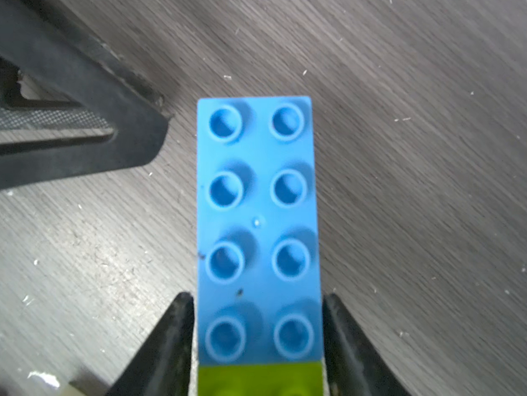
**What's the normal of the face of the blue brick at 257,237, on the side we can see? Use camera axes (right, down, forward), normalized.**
(-0.01, -0.01, -1.00)

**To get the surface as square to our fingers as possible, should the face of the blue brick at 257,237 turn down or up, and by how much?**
turn it down by 37°

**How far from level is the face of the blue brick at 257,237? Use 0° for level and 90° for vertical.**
5°

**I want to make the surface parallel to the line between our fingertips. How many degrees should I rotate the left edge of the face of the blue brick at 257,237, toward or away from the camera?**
turn it away from the camera by 1°

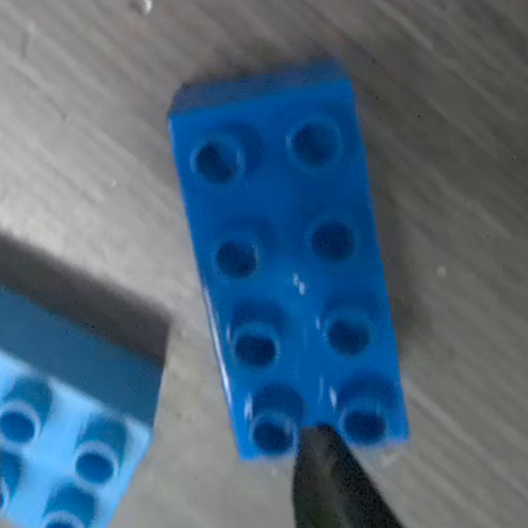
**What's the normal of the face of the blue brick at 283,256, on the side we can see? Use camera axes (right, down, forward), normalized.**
(0.05, 0.45, -0.89)

